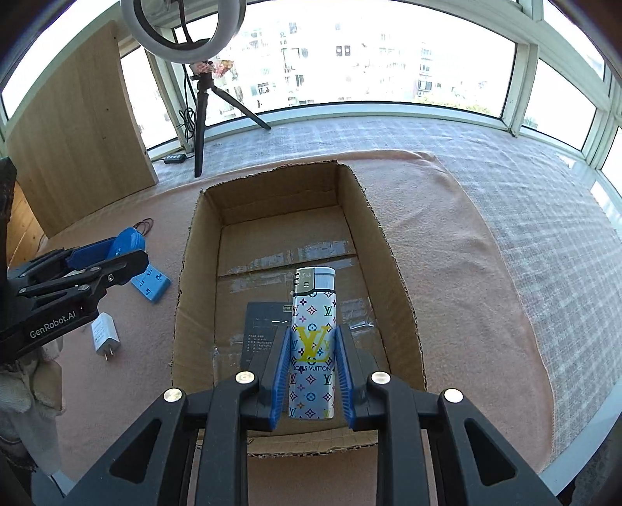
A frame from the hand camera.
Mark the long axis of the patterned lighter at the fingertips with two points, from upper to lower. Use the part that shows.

<315, 266> and <311, 419>

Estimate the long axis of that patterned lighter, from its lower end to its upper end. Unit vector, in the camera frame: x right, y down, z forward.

(0.03, -0.90, 0.43)

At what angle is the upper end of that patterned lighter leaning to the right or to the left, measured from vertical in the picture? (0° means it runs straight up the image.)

Right by 1 deg

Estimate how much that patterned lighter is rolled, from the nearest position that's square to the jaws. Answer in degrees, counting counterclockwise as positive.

-2

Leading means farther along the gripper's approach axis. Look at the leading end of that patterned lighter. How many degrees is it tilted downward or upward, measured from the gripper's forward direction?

Up by 53 deg

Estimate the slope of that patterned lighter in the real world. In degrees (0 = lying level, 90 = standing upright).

10 deg

